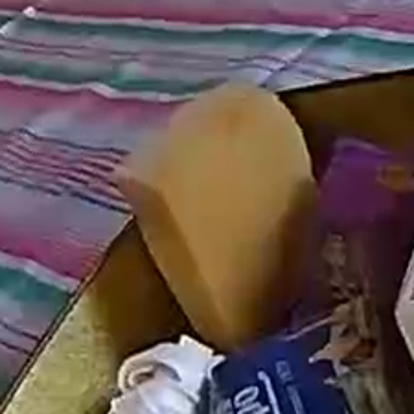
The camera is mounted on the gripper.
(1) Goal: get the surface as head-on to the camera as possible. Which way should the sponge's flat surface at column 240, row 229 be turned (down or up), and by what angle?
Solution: Turn it 4 degrees up
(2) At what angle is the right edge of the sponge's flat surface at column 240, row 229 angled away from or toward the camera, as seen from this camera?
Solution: 29 degrees away from the camera
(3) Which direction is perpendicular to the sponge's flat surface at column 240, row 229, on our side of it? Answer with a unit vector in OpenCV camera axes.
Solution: (0.46, 0.04, -0.89)
